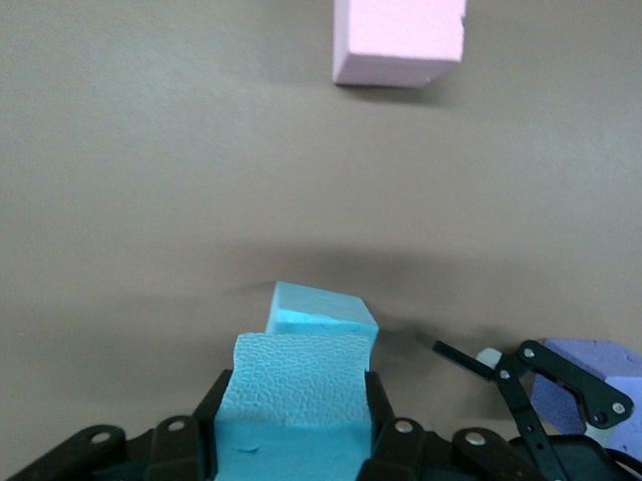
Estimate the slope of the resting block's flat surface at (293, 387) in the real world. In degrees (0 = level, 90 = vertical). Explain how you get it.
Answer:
Normal (right, down, forward): [0.08, -0.95, -0.31]
Up: [0.10, 0.17, -0.98]
Result: 81°
